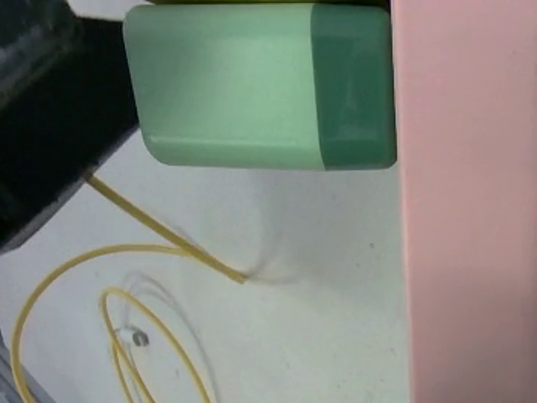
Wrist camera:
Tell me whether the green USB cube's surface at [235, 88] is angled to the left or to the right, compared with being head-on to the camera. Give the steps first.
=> Normal (right, down, forward): [-0.63, 0.08, -0.78]
Result: left
